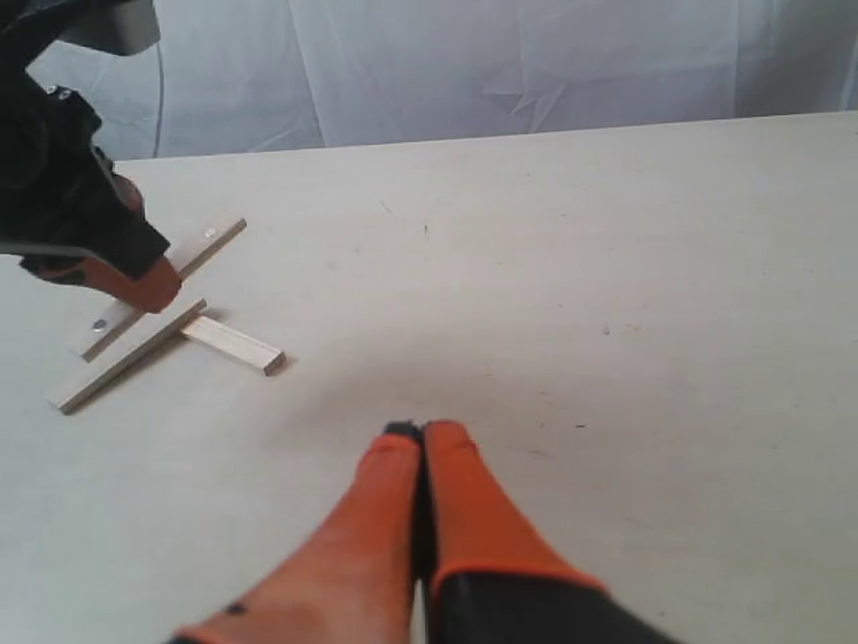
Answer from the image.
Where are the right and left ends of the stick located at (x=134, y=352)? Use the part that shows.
(x=206, y=301) and (x=56, y=408)
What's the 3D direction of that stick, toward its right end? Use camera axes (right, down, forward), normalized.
(0.67, -0.60, 0.44)
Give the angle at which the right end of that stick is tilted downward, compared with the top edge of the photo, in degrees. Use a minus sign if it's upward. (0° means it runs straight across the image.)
-35
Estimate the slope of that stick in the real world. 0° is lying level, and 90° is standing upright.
7 deg
